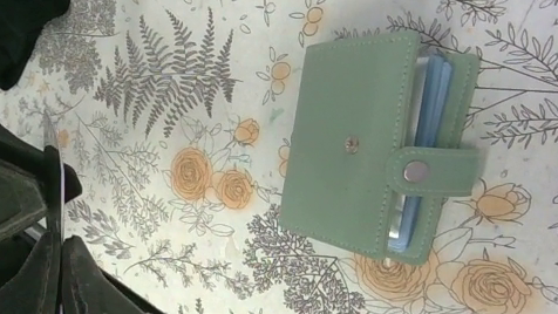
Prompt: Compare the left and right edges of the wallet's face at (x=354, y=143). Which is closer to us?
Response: the right edge

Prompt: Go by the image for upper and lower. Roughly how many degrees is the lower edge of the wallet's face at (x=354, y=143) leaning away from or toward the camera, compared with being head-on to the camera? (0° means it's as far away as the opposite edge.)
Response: 6 degrees toward the camera

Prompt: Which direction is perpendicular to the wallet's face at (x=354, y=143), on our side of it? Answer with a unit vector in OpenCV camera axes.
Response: (-0.78, -0.06, -0.62)

